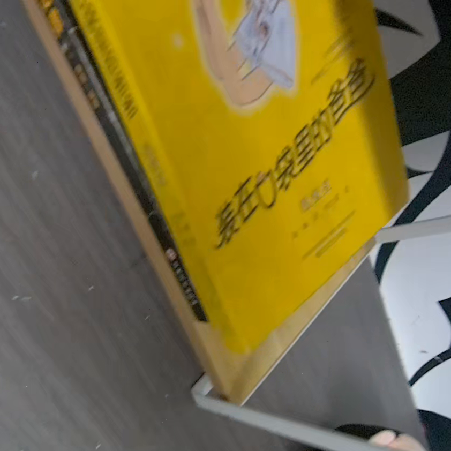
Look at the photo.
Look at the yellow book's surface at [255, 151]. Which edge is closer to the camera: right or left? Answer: The left edge
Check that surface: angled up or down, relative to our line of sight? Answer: Up
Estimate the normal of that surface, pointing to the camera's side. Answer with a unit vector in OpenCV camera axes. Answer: [0.63, -0.08, -0.77]
